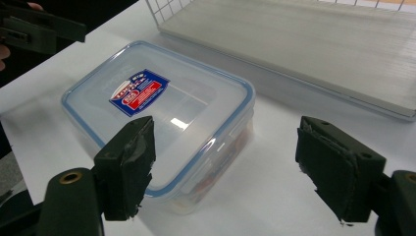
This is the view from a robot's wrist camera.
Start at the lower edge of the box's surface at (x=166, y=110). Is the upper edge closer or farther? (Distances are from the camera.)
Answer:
Farther
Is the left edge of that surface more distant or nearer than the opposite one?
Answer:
More distant
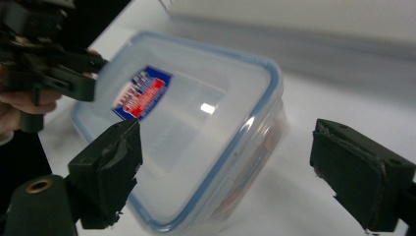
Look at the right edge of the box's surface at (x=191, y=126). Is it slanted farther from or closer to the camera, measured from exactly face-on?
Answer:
Closer
